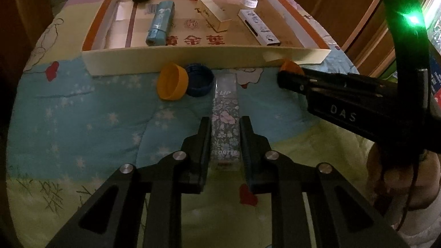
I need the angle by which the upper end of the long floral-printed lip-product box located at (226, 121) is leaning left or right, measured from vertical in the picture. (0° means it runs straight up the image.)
1 degree left
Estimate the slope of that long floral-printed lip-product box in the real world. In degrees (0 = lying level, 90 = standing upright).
6 degrees
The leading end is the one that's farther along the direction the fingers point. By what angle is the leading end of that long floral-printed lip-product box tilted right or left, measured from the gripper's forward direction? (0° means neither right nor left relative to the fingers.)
1 degree left
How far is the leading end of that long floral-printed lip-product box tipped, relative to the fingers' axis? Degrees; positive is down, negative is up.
-29
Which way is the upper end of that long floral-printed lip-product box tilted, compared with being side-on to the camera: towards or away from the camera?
Away
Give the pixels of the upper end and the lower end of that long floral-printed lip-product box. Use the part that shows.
(225, 71) and (227, 170)
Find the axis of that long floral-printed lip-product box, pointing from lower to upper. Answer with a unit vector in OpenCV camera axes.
[0.00, -0.86, 0.51]
